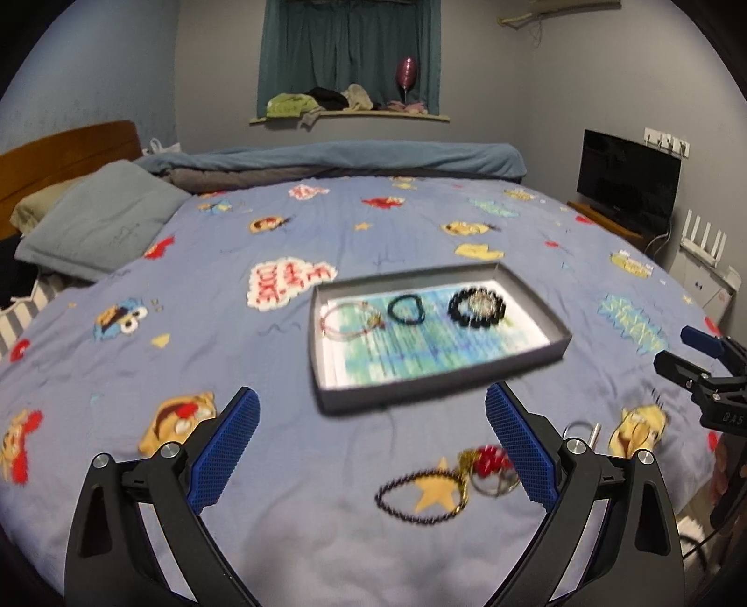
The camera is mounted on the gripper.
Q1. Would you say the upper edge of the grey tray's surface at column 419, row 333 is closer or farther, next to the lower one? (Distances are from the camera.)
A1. farther

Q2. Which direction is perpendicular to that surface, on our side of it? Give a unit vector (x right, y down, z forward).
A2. x=-0.03, y=-0.81, z=-0.59

